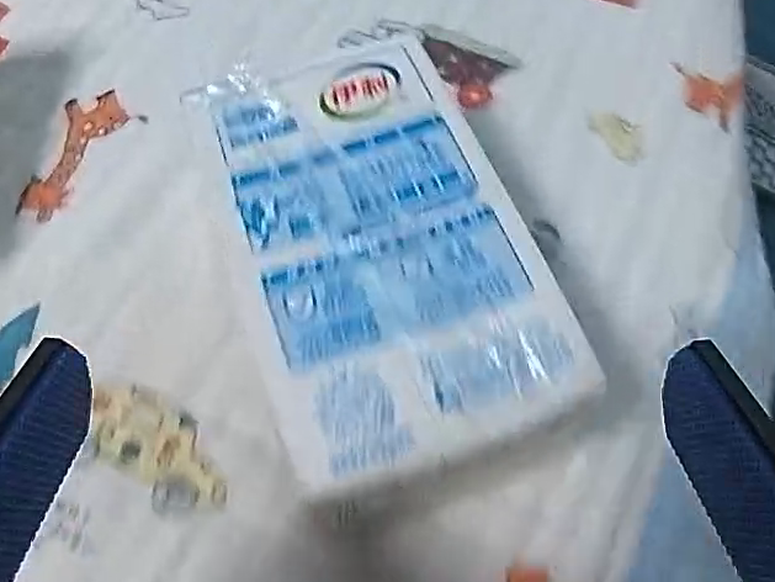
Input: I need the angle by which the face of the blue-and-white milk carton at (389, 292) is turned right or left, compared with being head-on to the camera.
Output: right by 1°
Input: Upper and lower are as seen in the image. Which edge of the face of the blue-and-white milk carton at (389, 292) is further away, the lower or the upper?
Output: the upper edge
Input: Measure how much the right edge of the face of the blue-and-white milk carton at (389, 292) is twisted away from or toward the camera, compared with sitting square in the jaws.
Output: 0°
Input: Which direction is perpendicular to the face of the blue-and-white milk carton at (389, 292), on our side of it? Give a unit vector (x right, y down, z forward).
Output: (0.01, -0.47, -0.88)
